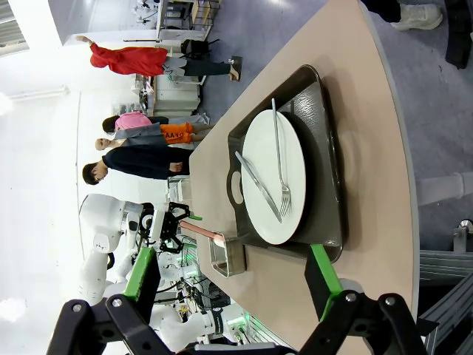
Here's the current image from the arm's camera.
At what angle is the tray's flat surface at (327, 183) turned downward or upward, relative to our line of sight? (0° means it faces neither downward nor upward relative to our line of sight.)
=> down by 5 degrees
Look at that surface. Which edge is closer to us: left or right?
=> right
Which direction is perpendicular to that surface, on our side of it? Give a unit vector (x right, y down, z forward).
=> x=-0.90, y=0.05, z=-0.43
